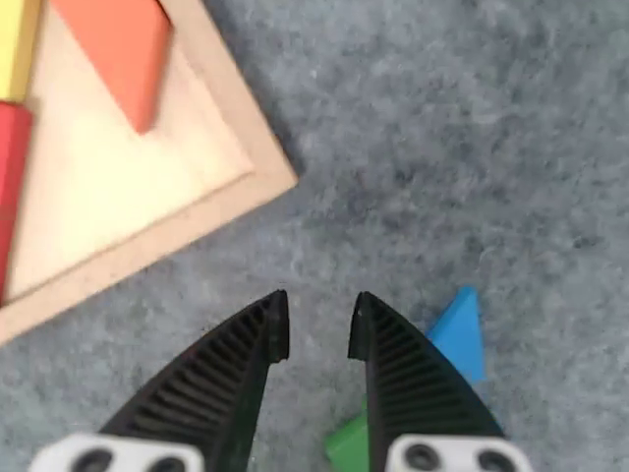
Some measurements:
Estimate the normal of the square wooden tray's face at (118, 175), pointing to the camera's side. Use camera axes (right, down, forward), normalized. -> (0.01, 0.25, -0.97)
